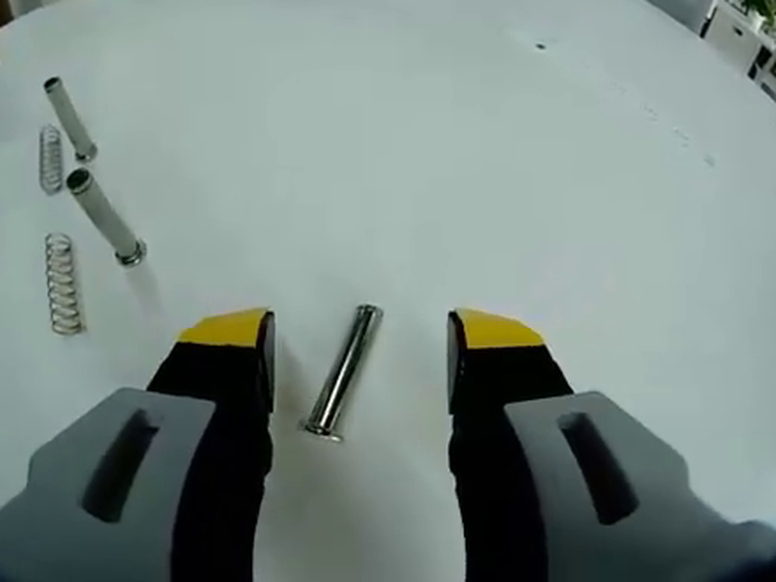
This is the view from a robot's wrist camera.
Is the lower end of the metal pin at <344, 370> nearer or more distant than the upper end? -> Nearer.
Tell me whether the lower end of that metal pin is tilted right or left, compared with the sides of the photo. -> Left.
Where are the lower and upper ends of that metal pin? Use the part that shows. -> <315, 433> and <373, 306>
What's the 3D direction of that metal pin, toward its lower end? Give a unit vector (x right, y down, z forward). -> [-0.33, 0.87, -0.38]
